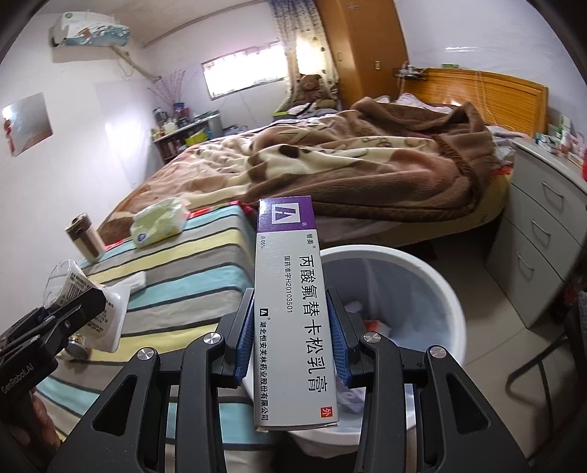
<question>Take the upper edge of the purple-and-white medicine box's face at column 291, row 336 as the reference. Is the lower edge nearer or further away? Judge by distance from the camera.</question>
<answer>nearer</answer>
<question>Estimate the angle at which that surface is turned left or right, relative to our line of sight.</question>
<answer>3° left</answer>
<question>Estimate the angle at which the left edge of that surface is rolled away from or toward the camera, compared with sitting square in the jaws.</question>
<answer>4° away</answer>
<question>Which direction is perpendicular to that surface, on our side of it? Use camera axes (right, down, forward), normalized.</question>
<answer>[-0.05, -0.64, -0.76]</answer>
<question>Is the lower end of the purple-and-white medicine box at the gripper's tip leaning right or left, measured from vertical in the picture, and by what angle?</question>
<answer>3° right</answer>
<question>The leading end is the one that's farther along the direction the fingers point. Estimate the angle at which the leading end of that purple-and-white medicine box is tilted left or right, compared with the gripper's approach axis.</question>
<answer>2° left</answer>
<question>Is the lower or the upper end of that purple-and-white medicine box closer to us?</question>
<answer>lower</answer>
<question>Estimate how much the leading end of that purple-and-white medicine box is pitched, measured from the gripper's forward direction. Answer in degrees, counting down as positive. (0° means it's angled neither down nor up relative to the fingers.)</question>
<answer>-35</answer>
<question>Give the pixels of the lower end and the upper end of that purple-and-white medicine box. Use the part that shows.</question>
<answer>column 296, row 430 and column 285, row 196</answer>
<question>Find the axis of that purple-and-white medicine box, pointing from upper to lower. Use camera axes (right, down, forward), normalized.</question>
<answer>[0.05, 0.76, -0.65]</answer>
